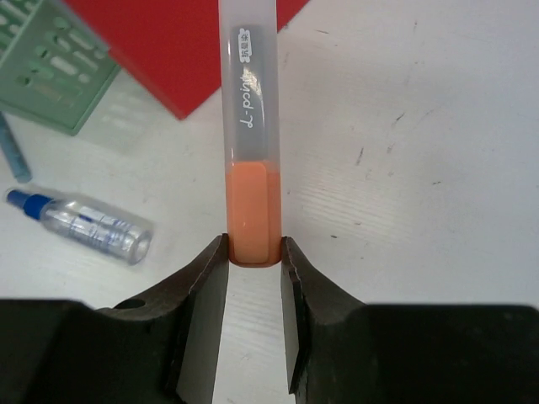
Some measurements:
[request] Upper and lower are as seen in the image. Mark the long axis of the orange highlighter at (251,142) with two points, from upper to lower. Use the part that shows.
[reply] (247,0) and (254,266)
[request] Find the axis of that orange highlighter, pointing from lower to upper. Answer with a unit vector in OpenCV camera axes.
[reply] x=-0.02, y=-1.00, z=-0.04
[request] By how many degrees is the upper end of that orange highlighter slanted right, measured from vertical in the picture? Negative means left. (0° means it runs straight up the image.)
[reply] -1
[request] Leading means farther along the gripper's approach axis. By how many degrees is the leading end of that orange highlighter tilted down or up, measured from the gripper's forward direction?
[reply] up by 42 deg
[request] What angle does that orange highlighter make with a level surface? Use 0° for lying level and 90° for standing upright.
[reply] 6 deg
